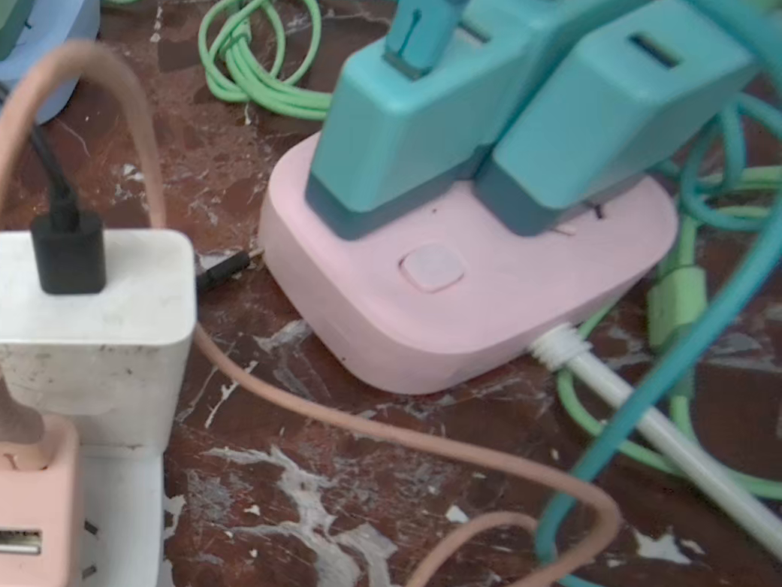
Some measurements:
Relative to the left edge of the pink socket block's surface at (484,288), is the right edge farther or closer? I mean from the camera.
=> Farther
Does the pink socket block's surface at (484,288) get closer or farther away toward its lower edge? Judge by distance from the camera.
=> Closer
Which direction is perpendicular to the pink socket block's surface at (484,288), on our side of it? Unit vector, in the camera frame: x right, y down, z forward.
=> (0.31, -0.56, -0.77)
